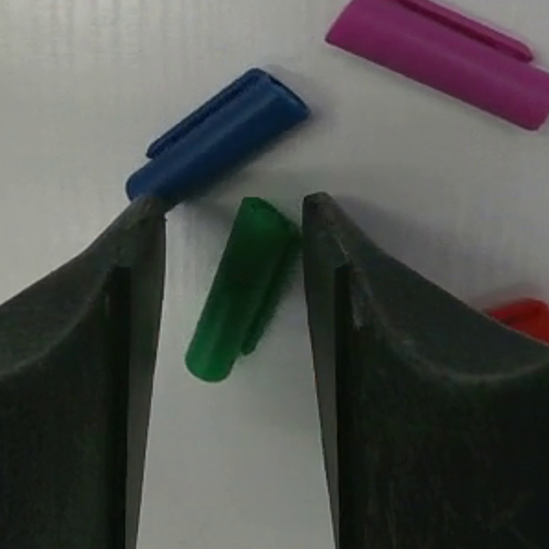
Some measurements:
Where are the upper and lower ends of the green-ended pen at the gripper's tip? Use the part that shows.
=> (280, 208) and (204, 380)
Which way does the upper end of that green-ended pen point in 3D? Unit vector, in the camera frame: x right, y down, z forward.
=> [0.39, -0.84, -0.38]
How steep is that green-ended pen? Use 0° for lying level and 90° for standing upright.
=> 4°
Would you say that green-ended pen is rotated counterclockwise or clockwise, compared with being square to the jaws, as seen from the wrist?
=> Clockwise
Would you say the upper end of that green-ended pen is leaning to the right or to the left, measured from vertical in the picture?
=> To the right
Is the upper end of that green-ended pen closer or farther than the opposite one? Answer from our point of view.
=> Closer
